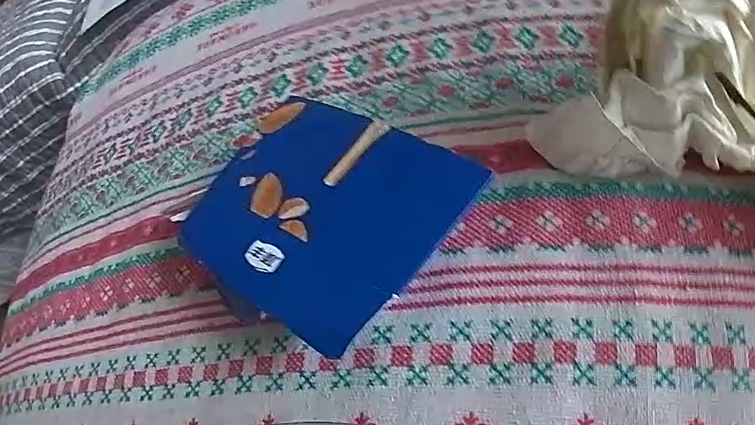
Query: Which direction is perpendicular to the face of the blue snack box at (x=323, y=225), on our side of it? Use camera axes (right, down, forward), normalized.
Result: [-0.33, -0.55, -0.76]
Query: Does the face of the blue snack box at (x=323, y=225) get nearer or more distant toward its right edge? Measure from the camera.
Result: Nearer
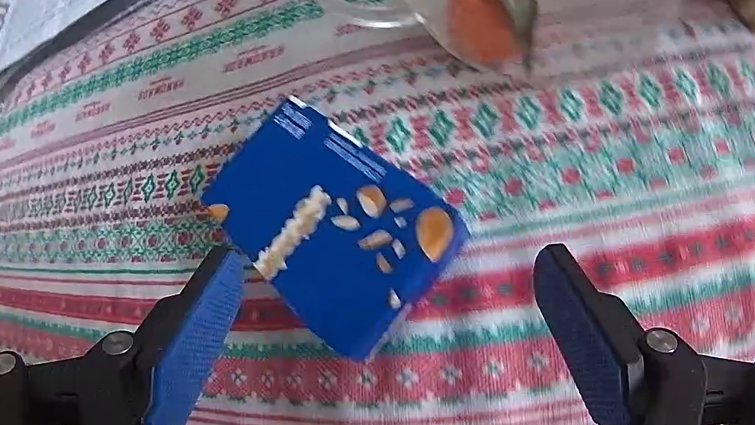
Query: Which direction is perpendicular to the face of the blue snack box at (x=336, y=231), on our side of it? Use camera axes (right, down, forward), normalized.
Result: [-0.31, -0.33, -0.89]
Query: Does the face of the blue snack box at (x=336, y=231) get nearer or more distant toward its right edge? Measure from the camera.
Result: Nearer
